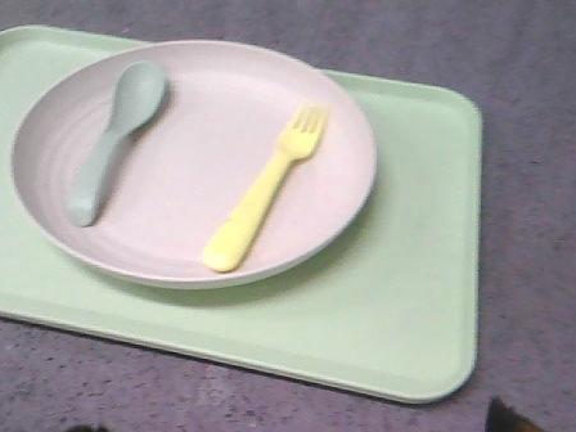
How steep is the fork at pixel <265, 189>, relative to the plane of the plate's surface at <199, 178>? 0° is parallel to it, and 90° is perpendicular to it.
3 degrees

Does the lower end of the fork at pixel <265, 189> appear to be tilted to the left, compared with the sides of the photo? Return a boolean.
True

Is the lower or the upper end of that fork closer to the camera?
Lower

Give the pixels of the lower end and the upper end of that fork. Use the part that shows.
<213, 270> and <319, 104>

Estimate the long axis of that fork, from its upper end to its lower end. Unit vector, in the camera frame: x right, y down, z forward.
(-0.37, 0.62, -0.69)

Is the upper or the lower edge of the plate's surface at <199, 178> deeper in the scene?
Upper

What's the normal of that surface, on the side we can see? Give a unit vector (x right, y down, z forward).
(0.04, -0.69, -0.72)

